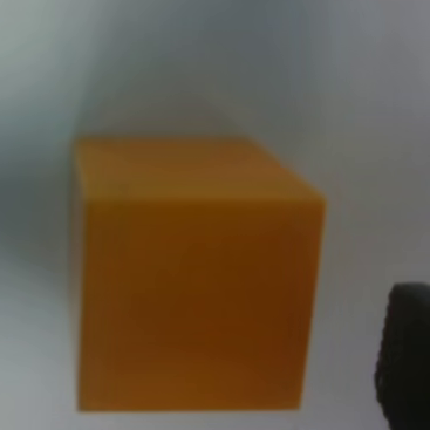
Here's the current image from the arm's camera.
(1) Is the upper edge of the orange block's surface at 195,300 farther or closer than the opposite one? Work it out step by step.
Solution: Normal (right, down, forward): x=0.26, y=0.28, z=-0.92
Result: closer
